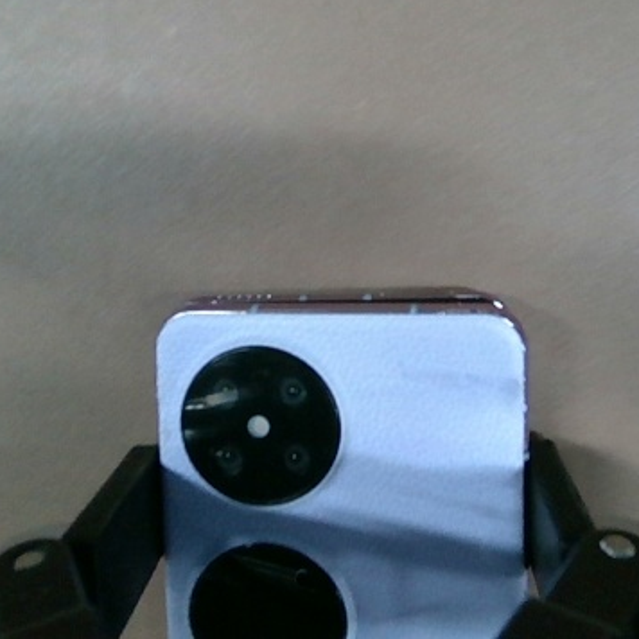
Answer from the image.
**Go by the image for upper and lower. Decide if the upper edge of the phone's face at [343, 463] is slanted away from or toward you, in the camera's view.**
toward

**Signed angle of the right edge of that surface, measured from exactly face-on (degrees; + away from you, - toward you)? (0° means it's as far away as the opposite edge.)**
-6

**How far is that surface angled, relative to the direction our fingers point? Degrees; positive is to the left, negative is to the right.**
3

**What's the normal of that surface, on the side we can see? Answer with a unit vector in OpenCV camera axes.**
[-0.14, 0.17, -0.98]

